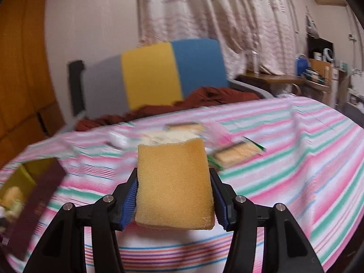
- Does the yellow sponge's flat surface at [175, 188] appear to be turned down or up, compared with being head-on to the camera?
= Up
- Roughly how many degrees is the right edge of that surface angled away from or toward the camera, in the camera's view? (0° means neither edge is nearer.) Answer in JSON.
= {"direction": "toward", "degrees": 4}
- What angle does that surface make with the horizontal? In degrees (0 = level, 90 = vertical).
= 21 degrees
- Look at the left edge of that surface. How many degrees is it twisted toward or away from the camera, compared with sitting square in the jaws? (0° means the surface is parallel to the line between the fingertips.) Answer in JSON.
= {"direction": "away", "degrees": 4}
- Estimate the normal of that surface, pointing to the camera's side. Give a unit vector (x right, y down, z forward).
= x=-0.03, y=-0.65, z=-0.76
